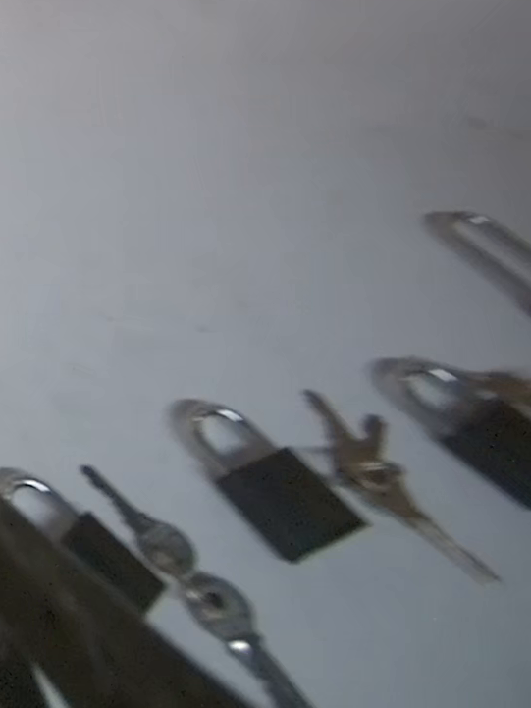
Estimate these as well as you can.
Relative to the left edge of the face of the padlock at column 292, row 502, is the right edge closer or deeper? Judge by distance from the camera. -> deeper
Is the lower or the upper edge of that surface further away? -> upper
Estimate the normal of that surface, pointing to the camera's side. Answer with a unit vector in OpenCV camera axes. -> [0.46, -0.55, -0.70]
